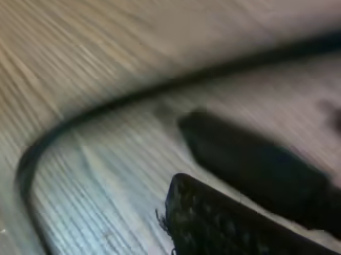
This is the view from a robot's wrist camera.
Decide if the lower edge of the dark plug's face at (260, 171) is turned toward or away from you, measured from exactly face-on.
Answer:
toward
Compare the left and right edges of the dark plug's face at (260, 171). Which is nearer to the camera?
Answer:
left
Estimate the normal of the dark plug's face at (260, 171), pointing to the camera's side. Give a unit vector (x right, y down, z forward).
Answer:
[0.47, -0.29, -0.83]
